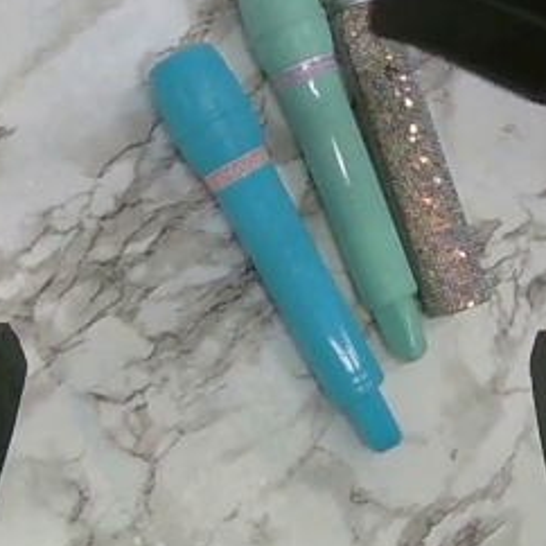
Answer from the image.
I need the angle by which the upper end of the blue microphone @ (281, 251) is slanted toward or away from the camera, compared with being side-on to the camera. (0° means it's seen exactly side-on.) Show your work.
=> Ends: upper (173, 53); lower (390, 448)
Axis, lower to upper (right, down, forward): x=-0.48, y=-0.86, z=-0.15
Result: 8° toward the camera.
